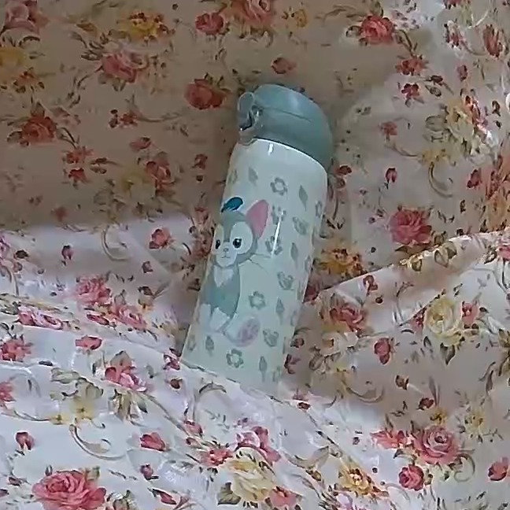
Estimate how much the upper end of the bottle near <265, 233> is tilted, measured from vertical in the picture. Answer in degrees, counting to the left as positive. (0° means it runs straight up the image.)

-11

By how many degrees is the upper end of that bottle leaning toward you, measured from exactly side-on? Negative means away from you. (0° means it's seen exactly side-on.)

-12

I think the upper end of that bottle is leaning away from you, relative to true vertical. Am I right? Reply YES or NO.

YES

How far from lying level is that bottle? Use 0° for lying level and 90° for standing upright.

68 degrees

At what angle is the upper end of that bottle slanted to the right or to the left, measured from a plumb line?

4 degrees to the left

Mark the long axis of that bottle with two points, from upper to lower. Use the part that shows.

<285, 87> and <231, 379>

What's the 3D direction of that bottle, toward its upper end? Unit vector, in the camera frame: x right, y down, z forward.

[0.26, -0.95, 0.16]

